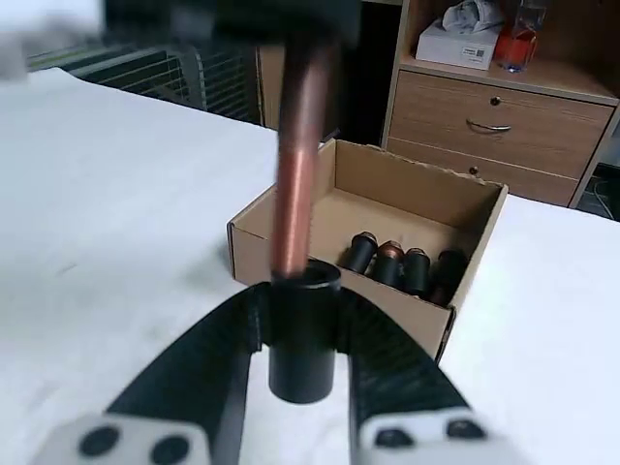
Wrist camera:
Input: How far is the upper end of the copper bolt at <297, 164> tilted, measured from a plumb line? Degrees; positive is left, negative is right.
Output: -5
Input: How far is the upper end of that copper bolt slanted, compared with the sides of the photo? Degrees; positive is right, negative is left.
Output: 6
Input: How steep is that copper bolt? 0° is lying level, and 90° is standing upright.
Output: 75 degrees.
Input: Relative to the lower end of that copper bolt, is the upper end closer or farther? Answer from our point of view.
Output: Closer.
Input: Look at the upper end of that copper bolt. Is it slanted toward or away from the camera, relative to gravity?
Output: Away from the camera.
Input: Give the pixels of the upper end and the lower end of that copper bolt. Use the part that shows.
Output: <308, 40> and <286, 278>
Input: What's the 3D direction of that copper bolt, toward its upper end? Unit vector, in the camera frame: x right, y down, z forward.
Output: [0.11, -0.91, -0.39]
